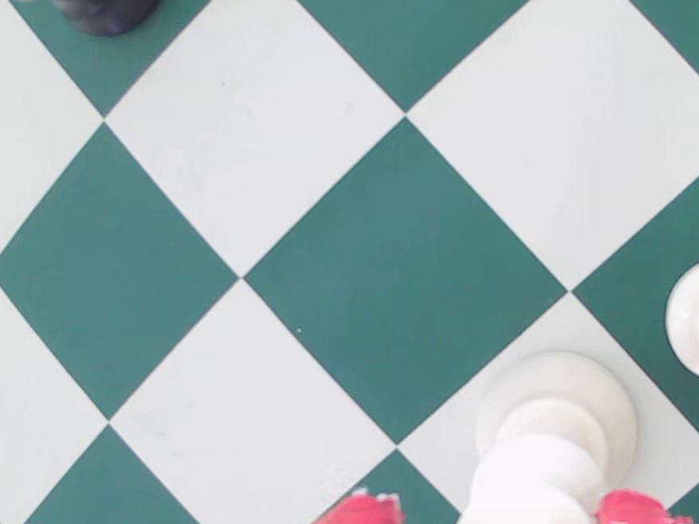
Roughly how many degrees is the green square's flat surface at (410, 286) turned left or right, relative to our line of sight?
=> left by 9°
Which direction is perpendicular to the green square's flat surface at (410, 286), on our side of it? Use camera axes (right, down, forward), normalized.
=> (-0.21, 0.11, -0.97)
